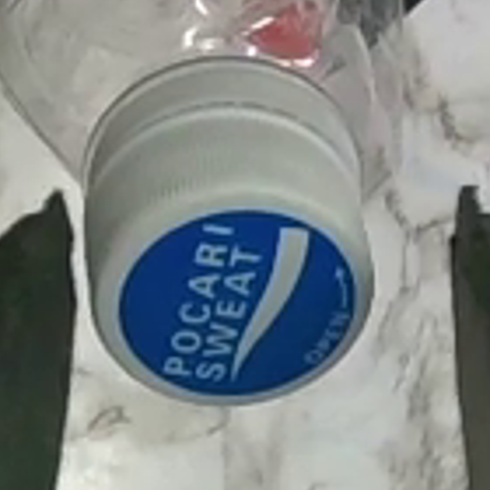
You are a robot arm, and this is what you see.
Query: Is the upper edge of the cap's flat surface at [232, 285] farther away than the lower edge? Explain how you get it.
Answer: Normal (right, down, forward): x=0.10, y=0.56, z=-0.82
Result: no
